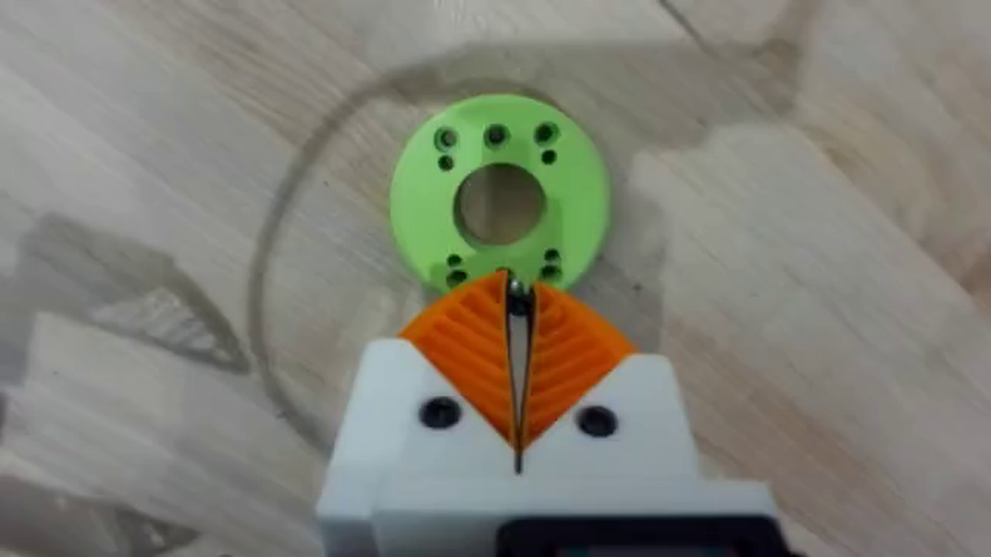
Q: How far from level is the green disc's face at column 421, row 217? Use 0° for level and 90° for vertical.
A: 1°
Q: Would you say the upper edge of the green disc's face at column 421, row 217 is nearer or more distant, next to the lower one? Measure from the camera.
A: nearer
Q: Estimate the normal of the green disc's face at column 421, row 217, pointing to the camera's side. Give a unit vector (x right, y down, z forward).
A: [0.01, 0.33, -0.94]
